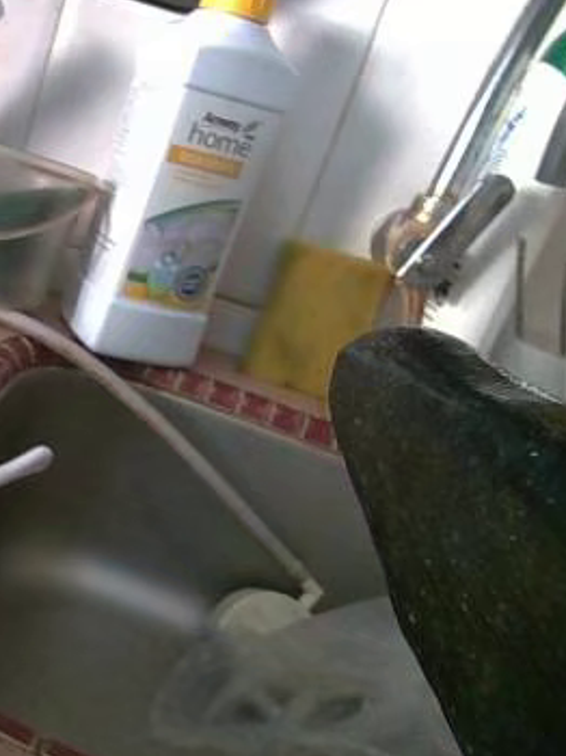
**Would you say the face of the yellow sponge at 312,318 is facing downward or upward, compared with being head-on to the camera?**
Downward.

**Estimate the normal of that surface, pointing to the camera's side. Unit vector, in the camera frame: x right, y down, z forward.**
[0.04, 0.22, -0.97]

